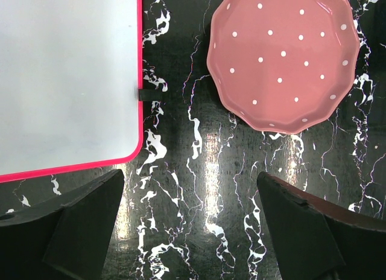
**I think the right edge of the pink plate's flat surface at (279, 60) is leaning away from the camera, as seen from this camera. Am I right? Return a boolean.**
true

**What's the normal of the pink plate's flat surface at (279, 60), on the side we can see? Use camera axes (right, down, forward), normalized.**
x=0.14, y=0.11, z=-0.98

